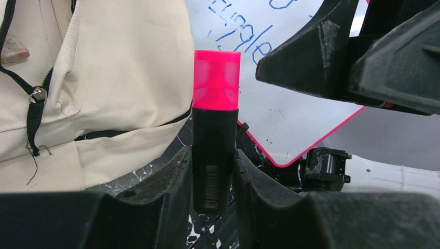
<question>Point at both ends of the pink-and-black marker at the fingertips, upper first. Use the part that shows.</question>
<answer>x=219, y=50 and x=209, y=213</answer>
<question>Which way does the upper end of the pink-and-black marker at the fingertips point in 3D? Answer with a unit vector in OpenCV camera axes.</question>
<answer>[0.06, -0.97, -0.24]</answer>
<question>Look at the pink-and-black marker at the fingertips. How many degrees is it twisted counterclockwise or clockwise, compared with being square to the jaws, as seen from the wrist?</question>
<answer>4° clockwise</answer>
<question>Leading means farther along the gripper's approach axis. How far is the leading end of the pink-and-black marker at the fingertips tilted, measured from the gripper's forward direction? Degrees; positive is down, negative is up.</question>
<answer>-55</answer>
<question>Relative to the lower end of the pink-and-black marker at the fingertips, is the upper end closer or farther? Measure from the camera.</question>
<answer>closer</answer>
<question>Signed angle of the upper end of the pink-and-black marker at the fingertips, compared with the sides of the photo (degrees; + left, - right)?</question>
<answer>-3</answer>
